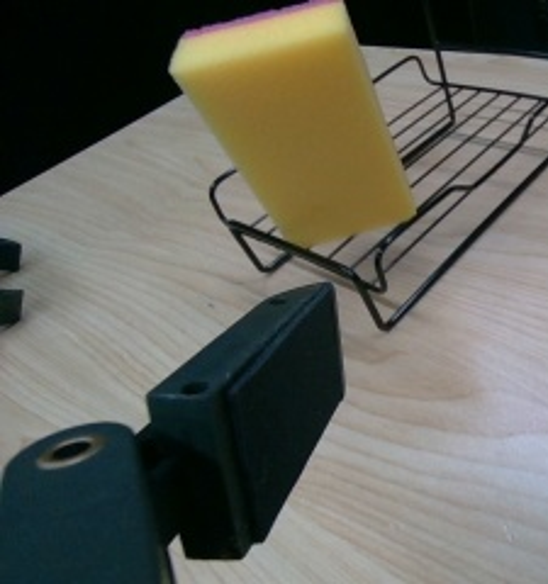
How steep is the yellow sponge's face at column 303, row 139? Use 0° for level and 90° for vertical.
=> 81°
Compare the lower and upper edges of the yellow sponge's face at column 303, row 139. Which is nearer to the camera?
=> upper
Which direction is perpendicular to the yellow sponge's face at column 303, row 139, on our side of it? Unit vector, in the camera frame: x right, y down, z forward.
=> x=-0.02, y=0.77, z=-0.64
